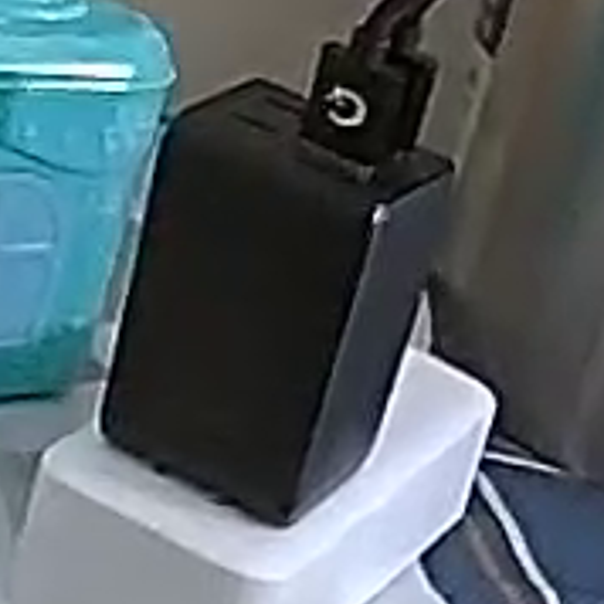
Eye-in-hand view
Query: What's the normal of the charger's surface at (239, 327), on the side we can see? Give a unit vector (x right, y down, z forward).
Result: [-0.37, 0.28, -0.89]
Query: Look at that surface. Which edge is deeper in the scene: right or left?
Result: Left.
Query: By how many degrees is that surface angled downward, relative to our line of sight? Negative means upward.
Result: 19
